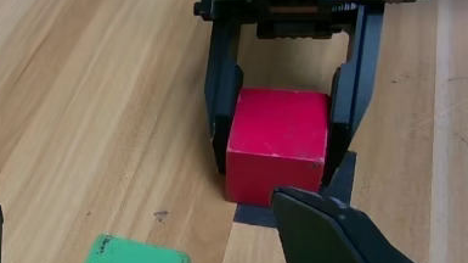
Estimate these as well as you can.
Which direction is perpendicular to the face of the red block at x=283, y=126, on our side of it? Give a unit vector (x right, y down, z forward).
(-0.01, -0.66, -0.75)
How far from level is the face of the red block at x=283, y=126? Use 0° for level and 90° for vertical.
2°
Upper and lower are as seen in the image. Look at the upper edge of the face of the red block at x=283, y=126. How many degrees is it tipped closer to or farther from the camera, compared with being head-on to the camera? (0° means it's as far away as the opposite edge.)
farther from the camera by 42°
